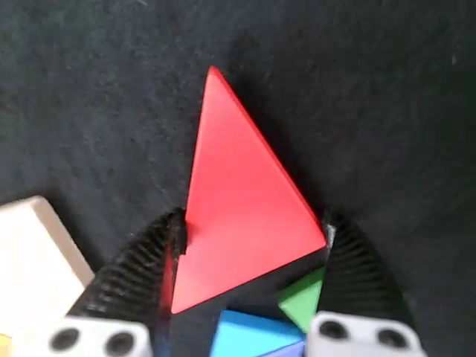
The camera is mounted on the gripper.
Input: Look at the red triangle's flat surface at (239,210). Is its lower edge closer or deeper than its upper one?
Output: Deeper.
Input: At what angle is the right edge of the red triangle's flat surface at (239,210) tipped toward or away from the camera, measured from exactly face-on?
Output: 5 deg toward.
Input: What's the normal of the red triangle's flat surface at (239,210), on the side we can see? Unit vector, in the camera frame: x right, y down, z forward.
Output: (-0.08, 0.47, -0.88)
